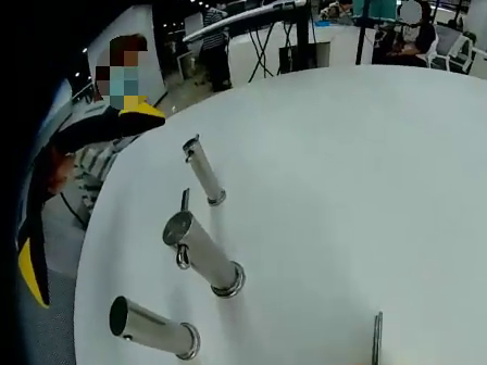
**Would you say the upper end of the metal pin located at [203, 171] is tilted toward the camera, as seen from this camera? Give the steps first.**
Ends: upper [188, 140]; lower [220, 203]
Axis, lower to upper (right, down, forward): (-0.30, -0.68, -0.67)
Result: Yes.

